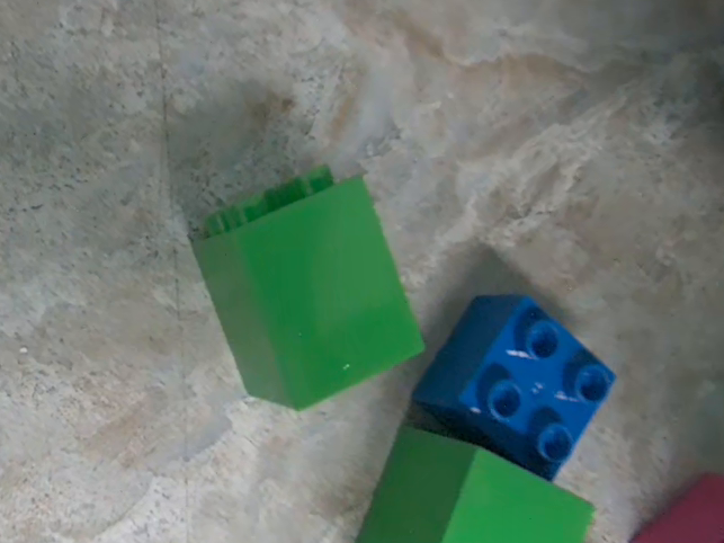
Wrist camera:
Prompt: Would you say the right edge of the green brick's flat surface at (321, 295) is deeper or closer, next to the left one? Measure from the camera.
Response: Deeper

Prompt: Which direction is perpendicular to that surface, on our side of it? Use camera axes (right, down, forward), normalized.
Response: [0.44, -0.02, -0.90]

